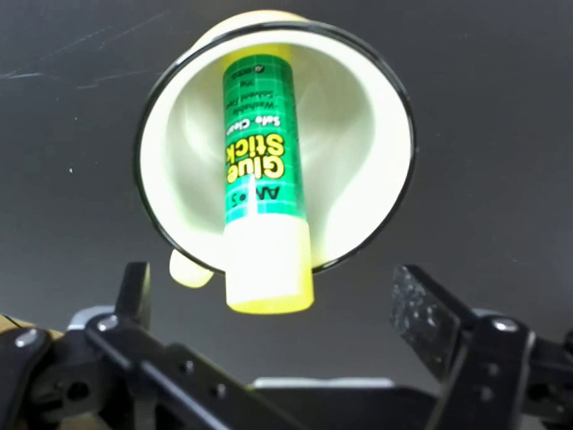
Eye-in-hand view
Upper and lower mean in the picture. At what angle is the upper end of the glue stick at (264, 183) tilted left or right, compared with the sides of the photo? left by 3 degrees
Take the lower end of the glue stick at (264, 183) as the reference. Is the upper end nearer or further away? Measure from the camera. further away
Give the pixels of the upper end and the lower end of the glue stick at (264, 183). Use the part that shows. (257, 45) and (271, 313)
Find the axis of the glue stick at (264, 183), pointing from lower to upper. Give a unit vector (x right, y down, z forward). x=-0.06, y=-0.96, z=0.27
